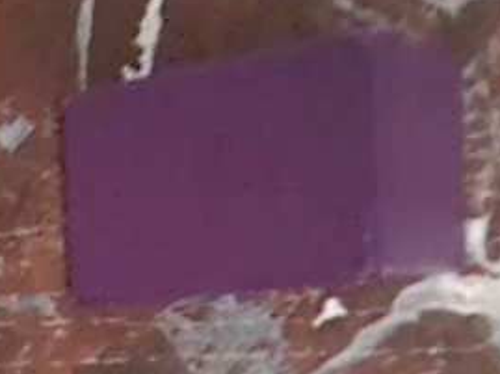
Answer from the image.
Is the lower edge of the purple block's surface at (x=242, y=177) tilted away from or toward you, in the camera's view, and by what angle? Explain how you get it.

Normal (right, down, forward): [-0.38, -0.02, -0.93]
Result: toward me by 1°

